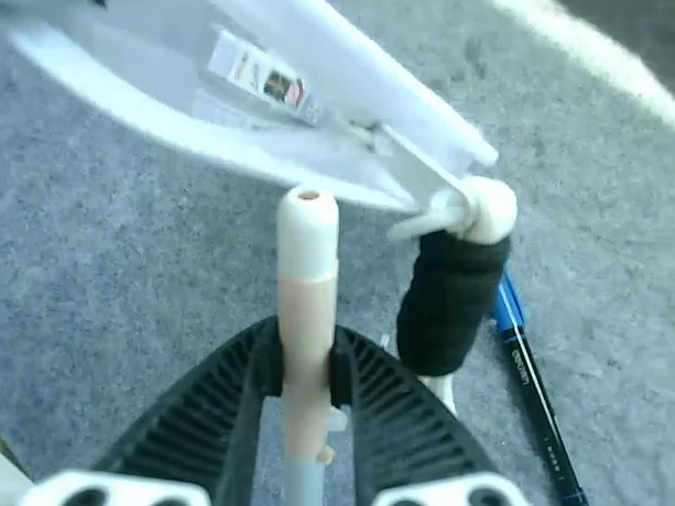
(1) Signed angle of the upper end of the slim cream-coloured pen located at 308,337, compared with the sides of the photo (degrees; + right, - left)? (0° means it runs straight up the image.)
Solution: 1
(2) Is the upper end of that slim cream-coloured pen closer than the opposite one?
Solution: yes
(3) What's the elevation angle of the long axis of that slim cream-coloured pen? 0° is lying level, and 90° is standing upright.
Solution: 47 degrees
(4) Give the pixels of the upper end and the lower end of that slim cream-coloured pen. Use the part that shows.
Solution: 310,188 and 305,505
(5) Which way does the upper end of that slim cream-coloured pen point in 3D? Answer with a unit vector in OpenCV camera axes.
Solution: [0.03, -0.93, -0.37]
